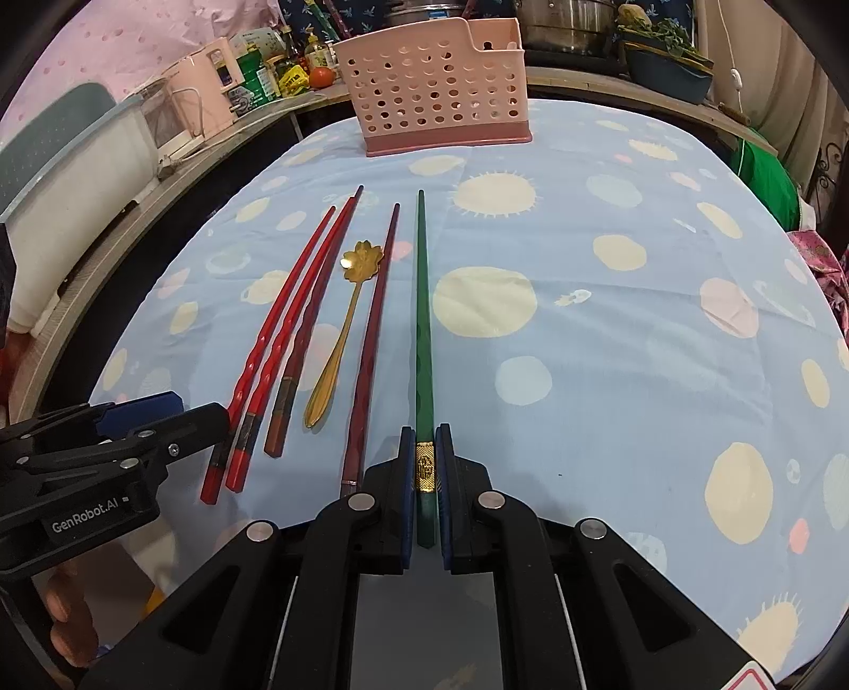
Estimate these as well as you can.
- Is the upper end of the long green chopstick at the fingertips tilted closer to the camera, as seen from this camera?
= no
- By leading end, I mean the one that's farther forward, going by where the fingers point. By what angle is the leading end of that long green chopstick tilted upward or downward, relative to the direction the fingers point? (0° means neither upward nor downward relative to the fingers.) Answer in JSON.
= {"direction": "up", "degrees": 38}
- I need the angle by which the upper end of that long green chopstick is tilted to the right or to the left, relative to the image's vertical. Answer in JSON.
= {"direction": "left", "degrees": 1}
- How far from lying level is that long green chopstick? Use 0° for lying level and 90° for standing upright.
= 3 deg
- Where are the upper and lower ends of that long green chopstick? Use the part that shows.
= column 420, row 190 and column 427, row 548
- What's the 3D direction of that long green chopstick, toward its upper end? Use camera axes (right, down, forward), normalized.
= (-0.02, -0.78, 0.63)
